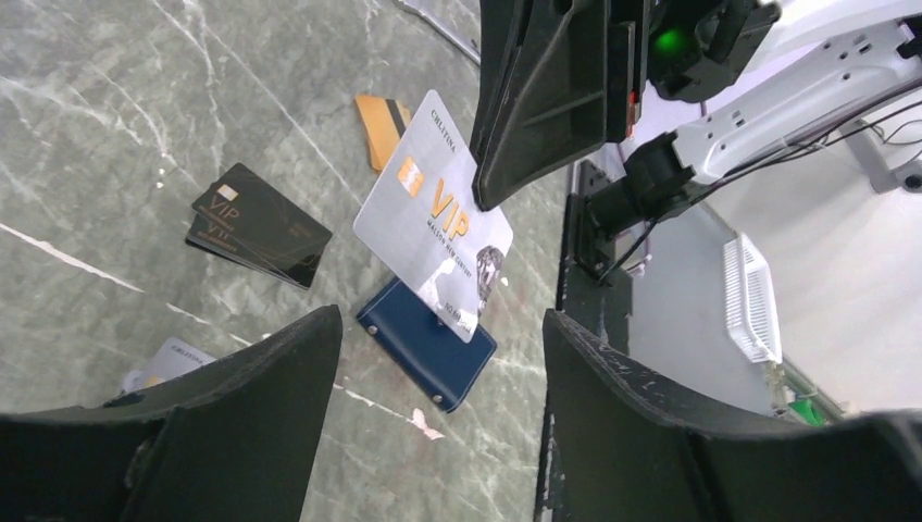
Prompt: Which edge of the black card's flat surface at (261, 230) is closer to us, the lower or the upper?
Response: Lower.

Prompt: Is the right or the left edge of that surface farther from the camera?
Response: Right.

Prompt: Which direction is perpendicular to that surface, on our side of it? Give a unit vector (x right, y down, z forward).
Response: [0.63, -0.39, -0.68]

